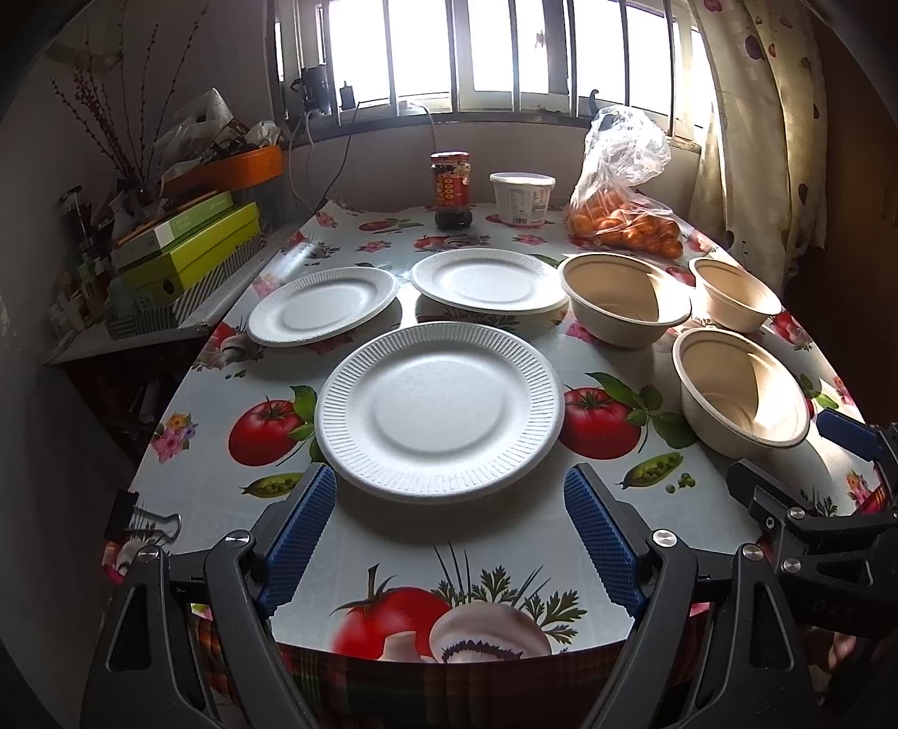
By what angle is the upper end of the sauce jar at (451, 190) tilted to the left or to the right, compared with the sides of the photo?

0 degrees

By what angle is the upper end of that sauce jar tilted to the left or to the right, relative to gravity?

3 degrees to the right

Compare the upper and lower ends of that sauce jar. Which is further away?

The lower end

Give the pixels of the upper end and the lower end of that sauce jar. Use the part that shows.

(451, 151) and (452, 230)

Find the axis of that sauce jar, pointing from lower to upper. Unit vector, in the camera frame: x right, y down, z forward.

x=-0.01, y=-0.77, z=-0.64

